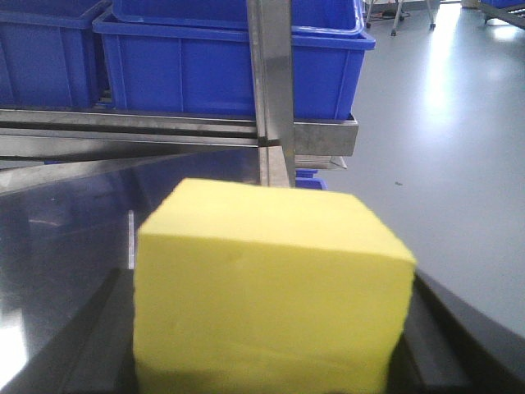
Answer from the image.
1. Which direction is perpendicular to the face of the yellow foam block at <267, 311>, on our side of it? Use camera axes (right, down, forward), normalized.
x=0.03, y=0.37, z=-0.93
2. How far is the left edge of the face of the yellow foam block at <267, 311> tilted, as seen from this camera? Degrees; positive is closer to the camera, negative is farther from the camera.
3
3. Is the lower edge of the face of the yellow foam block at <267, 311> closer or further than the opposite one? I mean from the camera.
further
